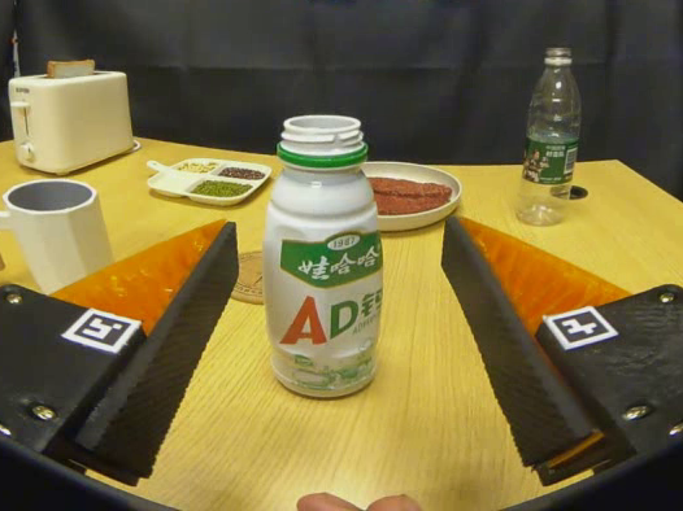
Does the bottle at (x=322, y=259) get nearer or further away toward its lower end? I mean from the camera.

Further away.

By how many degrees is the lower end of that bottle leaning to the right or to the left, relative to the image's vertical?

2 degrees to the left.

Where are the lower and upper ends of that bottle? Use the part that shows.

(x=318, y=399) and (x=328, y=115)

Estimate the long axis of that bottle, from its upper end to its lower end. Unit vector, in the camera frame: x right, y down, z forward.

x=-0.04, y=0.89, z=0.44

